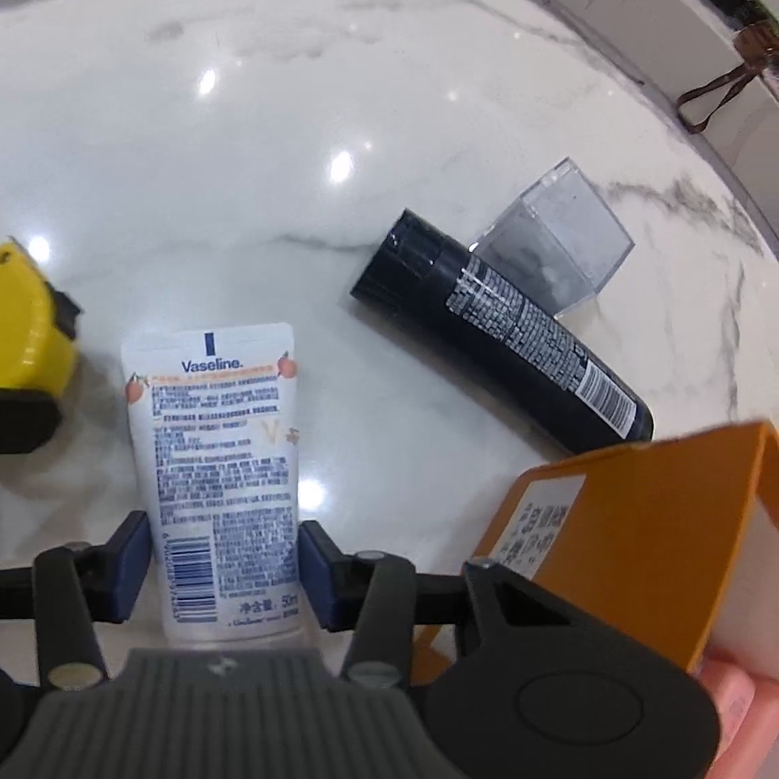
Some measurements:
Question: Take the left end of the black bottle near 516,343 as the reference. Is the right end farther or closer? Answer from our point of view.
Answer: farther

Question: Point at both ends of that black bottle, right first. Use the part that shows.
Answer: 635,460 and 383,239

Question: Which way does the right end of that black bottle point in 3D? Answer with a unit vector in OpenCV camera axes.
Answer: [0.79, 0.59, 0.15]

